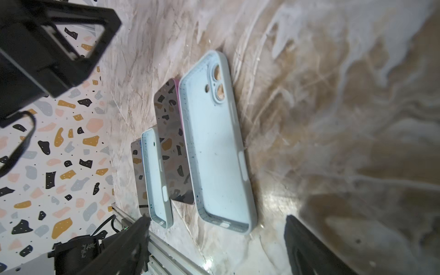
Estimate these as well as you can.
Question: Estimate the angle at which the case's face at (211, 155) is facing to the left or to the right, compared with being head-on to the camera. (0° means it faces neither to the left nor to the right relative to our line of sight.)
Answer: 50 deg to the left

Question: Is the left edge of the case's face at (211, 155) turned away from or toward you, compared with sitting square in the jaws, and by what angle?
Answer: 48 deg away from me

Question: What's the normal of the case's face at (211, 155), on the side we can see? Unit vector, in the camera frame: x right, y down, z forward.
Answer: (-0.72, 0.09, -0.69)

